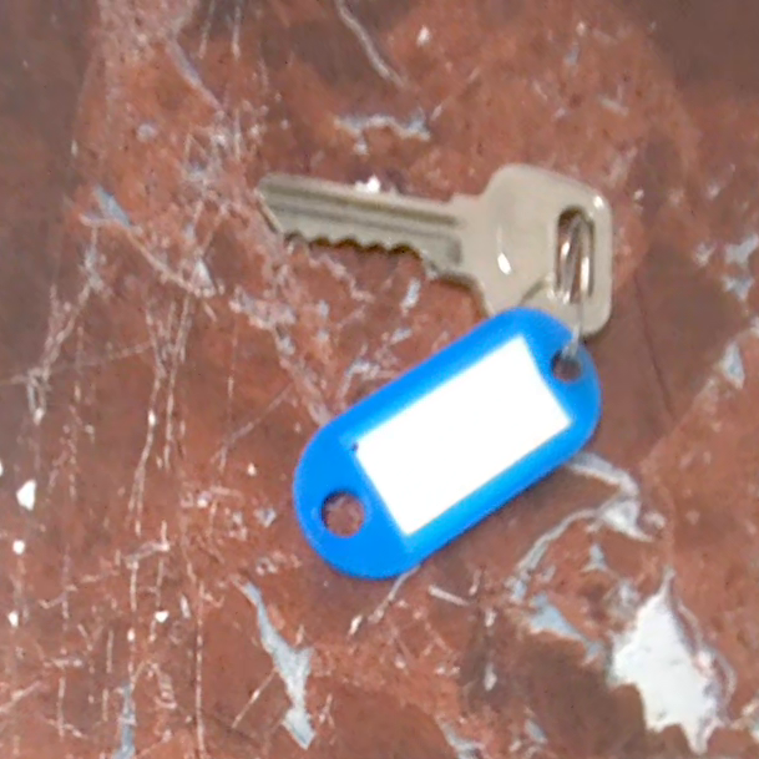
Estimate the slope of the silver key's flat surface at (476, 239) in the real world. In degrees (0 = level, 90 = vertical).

2°

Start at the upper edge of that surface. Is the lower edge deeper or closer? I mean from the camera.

closer

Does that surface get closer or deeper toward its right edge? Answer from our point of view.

deeper

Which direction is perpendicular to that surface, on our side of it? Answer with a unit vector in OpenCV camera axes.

(0.26, -0.48, -0.84)

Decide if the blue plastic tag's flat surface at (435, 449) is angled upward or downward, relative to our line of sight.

upward

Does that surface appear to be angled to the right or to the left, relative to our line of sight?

to the right

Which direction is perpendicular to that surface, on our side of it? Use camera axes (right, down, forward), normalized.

(0.25, -0.43, -0.87)

